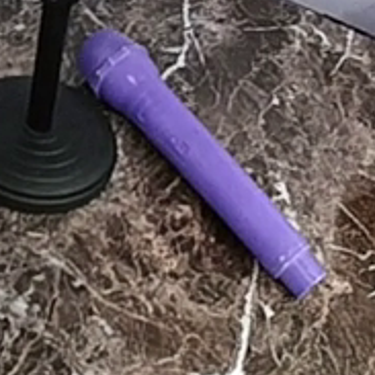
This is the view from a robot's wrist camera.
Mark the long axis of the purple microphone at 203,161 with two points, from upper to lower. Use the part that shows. 88,38 and 313,287
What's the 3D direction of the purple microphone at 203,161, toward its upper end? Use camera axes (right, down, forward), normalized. (-0.65, -0.73, 0.24)
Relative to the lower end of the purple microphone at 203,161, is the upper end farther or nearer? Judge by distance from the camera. farther
